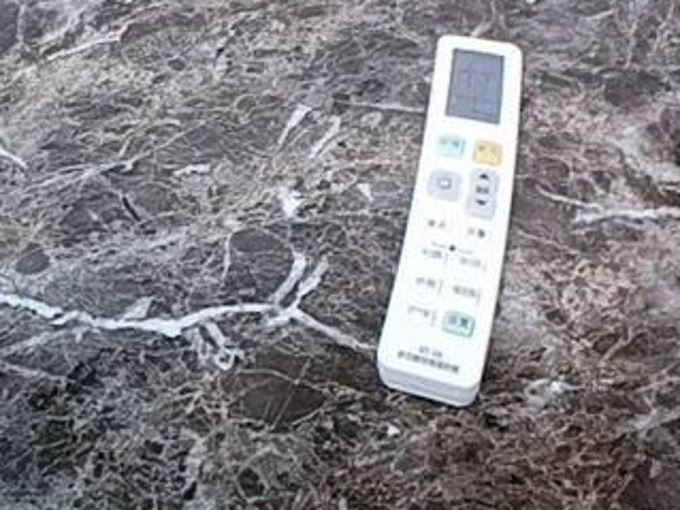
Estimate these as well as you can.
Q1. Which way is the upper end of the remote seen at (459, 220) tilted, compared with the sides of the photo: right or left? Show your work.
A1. Ends: upper (478, 38); lower (424, 398)
Result: right

